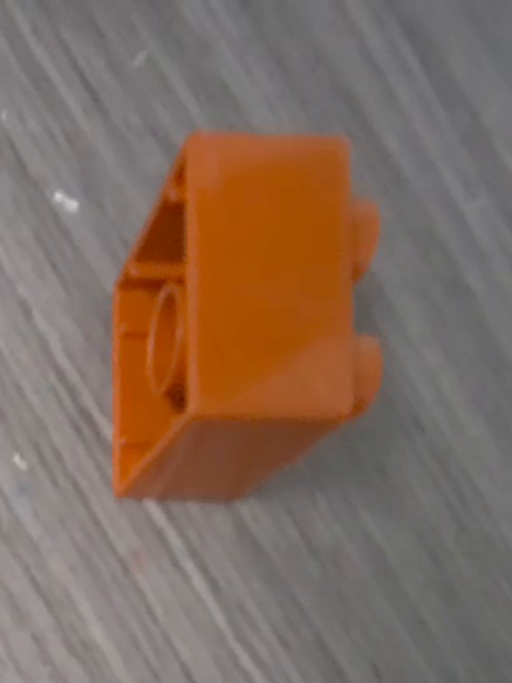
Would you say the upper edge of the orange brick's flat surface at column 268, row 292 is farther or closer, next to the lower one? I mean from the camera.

Farther.

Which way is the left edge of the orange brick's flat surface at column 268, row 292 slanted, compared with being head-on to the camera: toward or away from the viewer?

Toward.

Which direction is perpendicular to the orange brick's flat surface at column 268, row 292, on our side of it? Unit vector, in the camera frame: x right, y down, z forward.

x=0.37, y=-0.42, z=-0.83

